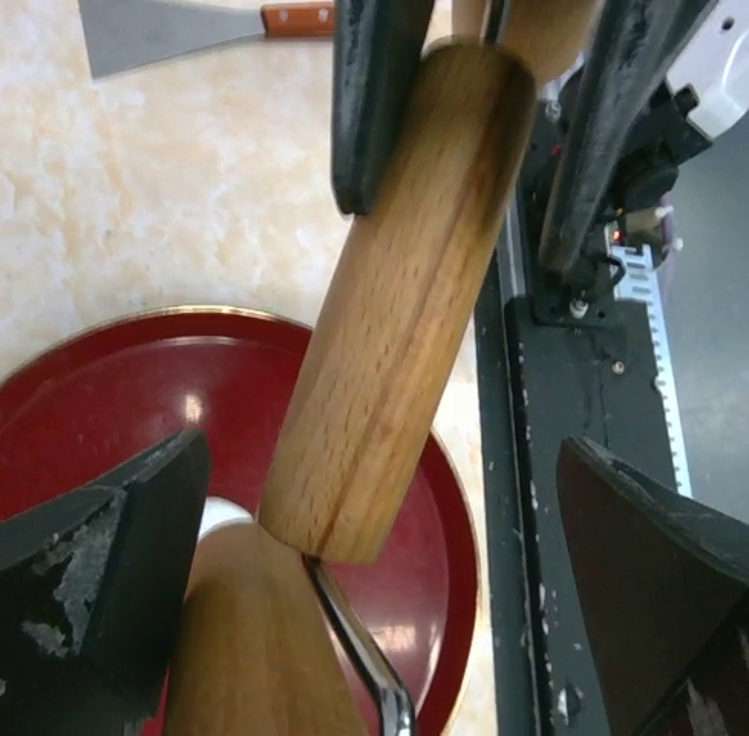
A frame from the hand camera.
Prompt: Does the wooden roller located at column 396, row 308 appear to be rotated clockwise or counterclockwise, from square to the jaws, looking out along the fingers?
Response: clockwise

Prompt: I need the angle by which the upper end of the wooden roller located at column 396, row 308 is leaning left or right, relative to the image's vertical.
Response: 20° right

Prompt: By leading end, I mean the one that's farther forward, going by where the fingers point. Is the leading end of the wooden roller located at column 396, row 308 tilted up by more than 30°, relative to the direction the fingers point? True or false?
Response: true

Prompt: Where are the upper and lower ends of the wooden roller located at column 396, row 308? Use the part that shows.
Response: column 490, row 47 and column 307, row 553

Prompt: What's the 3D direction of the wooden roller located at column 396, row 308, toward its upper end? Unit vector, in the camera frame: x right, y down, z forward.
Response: (0.34, -0.94, -0.04)

